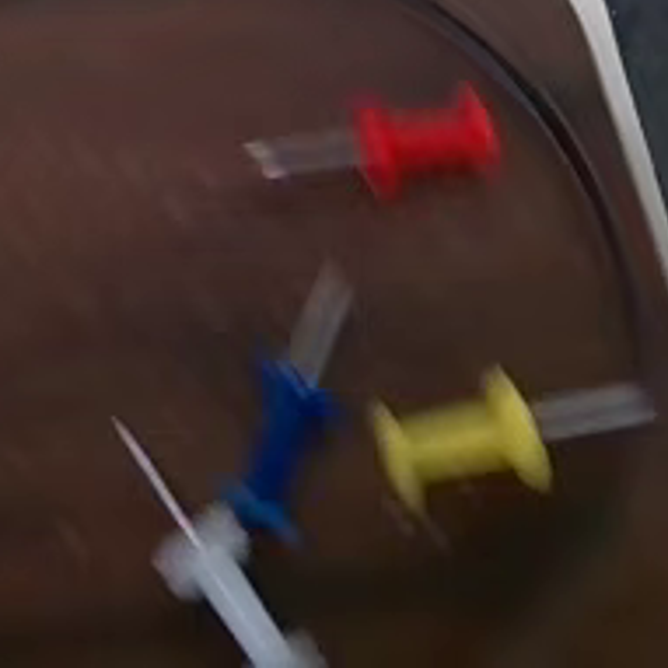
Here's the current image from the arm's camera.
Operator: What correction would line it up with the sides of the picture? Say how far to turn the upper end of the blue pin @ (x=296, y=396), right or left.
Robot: Turn it 18 degrees left
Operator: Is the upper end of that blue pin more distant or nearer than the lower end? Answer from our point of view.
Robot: More distant
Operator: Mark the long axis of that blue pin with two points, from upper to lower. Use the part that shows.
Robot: (x=337, y=266) and (x=253, y=533)
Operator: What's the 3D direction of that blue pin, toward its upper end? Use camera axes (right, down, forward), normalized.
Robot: (0.31, -0.88, 0.36)
